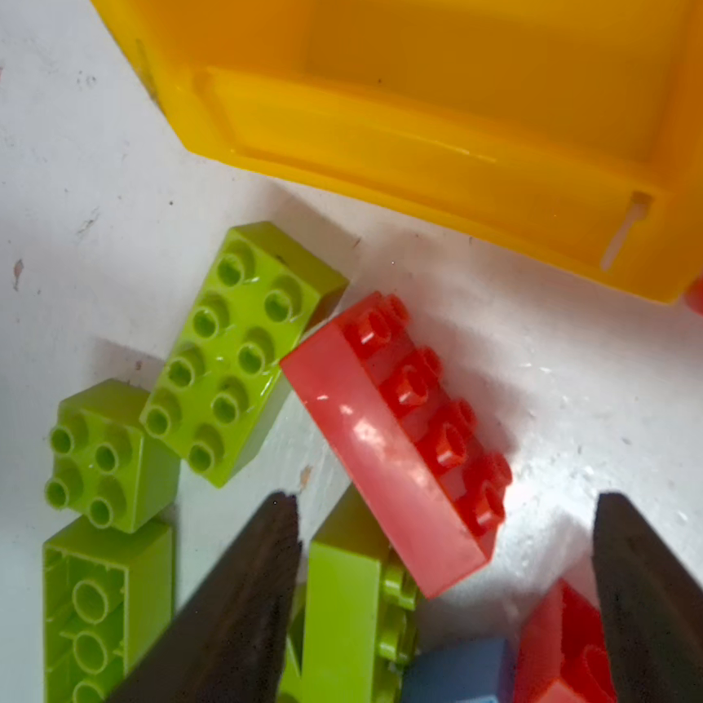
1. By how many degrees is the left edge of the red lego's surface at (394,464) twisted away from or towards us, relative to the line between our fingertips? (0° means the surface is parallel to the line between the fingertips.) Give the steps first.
Normal (right, down, forward): (-0.37, 0.28, -0.89)
Line between the fingertips: (0.99, 0.01, -0.14)
Result: Away by 13°.
